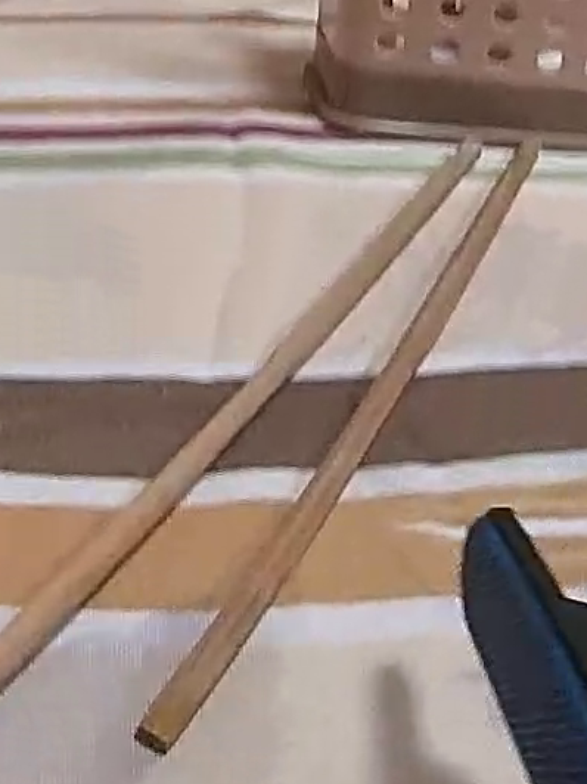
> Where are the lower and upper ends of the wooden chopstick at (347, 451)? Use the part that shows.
(146, 747) and (532, 143)
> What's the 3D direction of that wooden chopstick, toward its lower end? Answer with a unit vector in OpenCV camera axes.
[-0.44, 0.58, -0.68]
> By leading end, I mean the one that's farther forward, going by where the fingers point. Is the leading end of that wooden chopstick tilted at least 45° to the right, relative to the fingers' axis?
nope
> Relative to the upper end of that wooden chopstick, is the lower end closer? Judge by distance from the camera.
yep
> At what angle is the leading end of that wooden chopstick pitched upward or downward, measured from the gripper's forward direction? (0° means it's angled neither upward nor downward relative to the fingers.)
upward by 21°
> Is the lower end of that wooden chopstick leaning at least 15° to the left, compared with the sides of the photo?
yep
